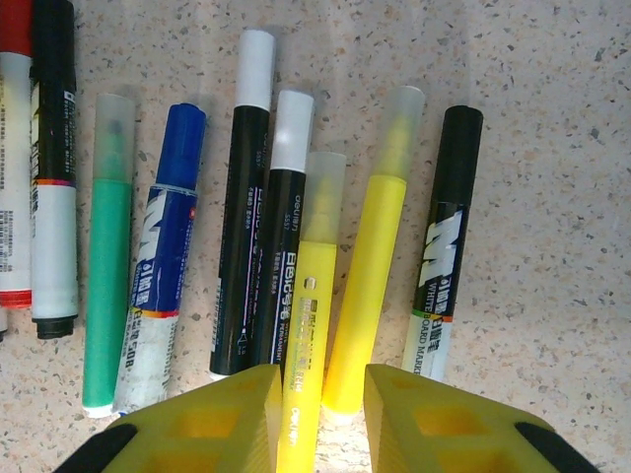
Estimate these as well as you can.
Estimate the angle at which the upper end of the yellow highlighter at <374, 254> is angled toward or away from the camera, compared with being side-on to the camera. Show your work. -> Ends: upper <410, 86>; lower <337, 423>
Axis, lower to upper (right, down, forward): [0.21, -0.98, 0.00]
Result: toward by 1°
